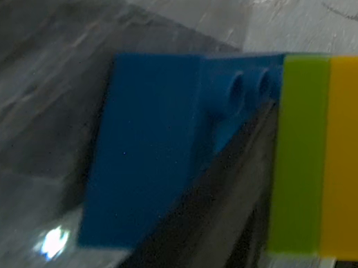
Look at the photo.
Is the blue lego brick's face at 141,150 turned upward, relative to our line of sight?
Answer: No.
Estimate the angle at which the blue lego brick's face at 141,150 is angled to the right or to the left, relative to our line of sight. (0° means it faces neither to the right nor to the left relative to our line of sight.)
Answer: 30° to the left.
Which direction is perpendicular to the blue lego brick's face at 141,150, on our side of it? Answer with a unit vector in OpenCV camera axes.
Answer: [-0.45, 0.15, -0.88]
